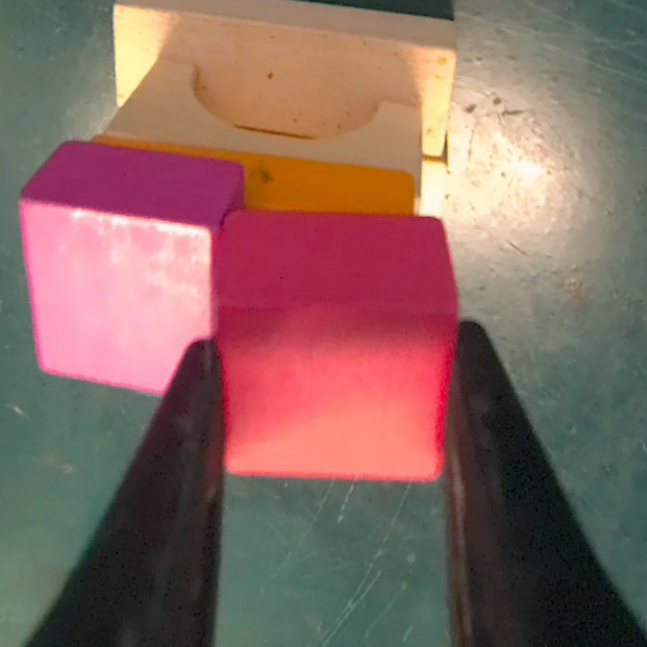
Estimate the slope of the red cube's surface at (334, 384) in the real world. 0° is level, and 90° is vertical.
10°
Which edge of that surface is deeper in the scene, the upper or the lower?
lower
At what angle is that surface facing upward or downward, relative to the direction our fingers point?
12° up
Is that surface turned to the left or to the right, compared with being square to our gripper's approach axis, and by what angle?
1° left
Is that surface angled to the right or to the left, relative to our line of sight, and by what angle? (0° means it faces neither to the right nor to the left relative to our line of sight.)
2° right
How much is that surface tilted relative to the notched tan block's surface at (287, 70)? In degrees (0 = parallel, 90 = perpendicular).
9°
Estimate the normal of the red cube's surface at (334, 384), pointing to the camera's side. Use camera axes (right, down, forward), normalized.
x=0.01, y=0.64, z=-0.77
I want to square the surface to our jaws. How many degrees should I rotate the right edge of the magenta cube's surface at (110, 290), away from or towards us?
turn it 10° away from us
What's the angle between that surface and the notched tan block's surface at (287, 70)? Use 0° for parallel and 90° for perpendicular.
1°
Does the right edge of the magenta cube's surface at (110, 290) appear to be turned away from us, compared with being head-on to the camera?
no
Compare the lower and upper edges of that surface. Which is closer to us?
upper
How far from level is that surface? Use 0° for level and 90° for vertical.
3°
